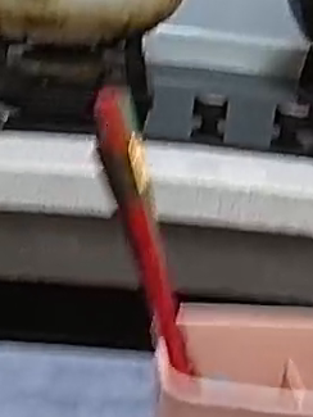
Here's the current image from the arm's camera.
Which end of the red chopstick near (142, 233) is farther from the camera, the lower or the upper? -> lower
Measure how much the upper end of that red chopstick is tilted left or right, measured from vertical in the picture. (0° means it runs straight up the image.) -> 15° left
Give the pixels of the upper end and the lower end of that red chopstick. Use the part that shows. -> (101, 89) and (181, 378)
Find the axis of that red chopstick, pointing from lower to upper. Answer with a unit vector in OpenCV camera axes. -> x=-0.25, y=-0.96, z=-0.13
